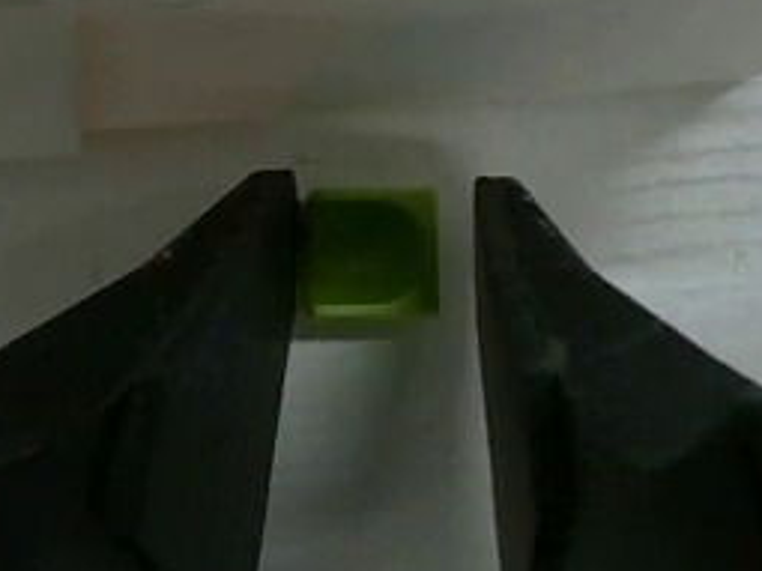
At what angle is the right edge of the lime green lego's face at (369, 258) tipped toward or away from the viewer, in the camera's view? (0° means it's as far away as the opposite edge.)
Away from the viewer by 2 deg.
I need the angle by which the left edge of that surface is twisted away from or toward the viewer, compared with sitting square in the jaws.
Toward the viewer by 6 deg.
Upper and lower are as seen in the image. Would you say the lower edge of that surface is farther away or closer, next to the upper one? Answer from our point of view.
Closer.
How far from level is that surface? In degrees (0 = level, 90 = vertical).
9 deg.
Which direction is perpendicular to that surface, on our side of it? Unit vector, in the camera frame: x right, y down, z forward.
[0.04, -0.13, -0.99]
